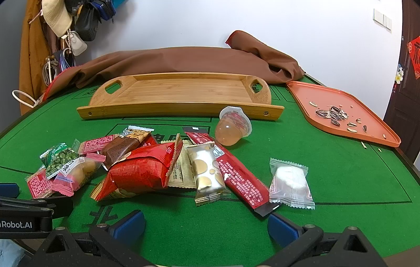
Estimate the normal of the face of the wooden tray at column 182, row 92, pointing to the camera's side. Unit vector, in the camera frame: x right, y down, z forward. [0.03, -0.88, -0.48]
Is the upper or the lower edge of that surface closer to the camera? Lower
